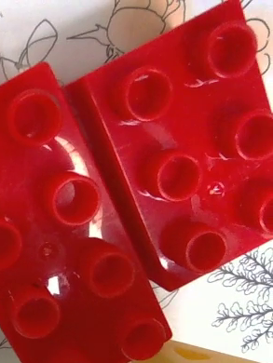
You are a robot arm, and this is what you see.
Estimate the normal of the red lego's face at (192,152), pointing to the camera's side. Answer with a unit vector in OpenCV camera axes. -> (0.44, 0.14, -0.89)
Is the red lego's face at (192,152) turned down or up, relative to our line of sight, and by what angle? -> down by 6 degrees
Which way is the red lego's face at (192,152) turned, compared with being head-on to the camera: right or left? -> right
